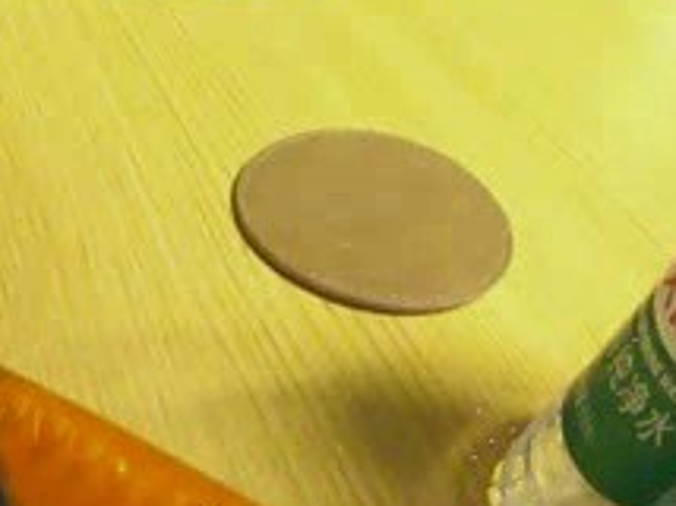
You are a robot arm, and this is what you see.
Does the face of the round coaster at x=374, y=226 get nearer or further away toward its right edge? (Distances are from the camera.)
further away
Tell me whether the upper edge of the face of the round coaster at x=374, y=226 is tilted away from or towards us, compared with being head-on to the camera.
away
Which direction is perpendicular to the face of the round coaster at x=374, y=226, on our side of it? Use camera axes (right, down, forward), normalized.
[0.34, -0.70, -0.62]
